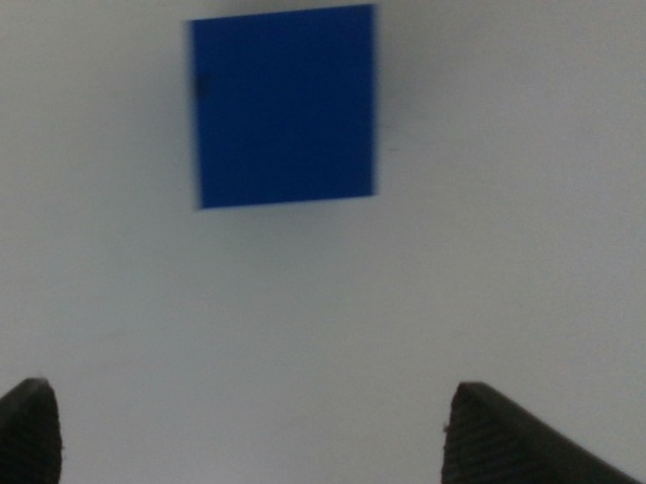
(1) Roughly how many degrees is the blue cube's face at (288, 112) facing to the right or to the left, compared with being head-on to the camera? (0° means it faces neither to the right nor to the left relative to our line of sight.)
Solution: To the right by 2 degrees
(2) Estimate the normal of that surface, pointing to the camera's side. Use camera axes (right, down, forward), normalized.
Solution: x=0.09, y=0.10, z=-0.99
